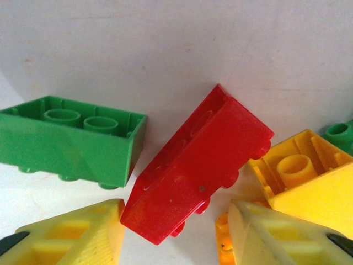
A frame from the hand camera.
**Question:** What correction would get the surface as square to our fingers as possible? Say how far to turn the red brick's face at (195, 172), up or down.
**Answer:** turn it 7 deg down

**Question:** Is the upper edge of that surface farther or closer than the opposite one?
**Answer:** closer

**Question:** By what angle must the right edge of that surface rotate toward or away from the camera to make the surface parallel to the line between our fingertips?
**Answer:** turn it 4 deg away from the camera

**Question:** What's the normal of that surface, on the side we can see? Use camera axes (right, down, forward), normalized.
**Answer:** x=-0.08, y=0.33, z=-0.94

